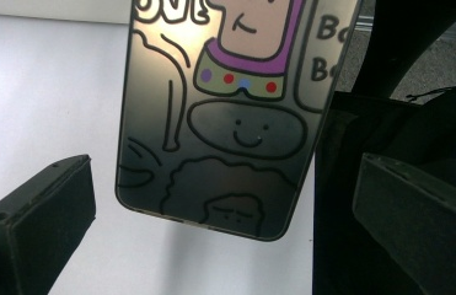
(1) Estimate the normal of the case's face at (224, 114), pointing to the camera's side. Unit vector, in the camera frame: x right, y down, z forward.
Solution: (-0.01, 0.29, -0.96)
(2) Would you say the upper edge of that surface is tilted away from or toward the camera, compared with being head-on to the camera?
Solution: toward
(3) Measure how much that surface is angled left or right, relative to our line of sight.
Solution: left by 1°
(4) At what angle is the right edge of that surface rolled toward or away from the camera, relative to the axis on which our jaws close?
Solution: toward by 7°
